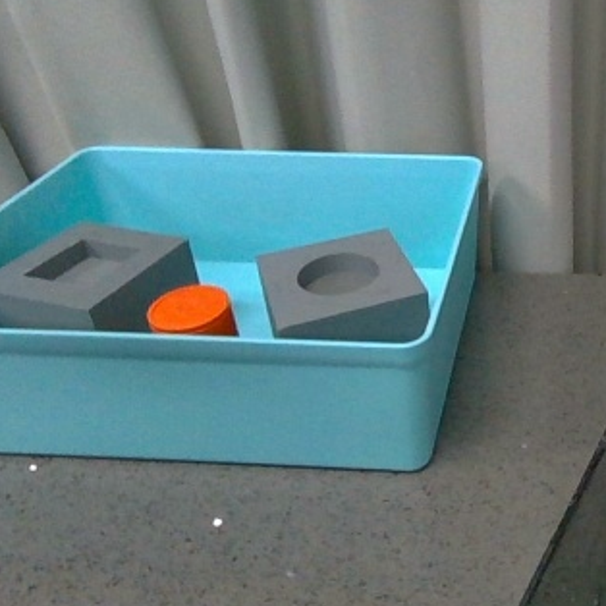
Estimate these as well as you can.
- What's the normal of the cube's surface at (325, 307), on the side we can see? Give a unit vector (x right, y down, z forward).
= (-0.16, -0.83, -0.53)
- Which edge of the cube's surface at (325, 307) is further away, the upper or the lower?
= the upper edge
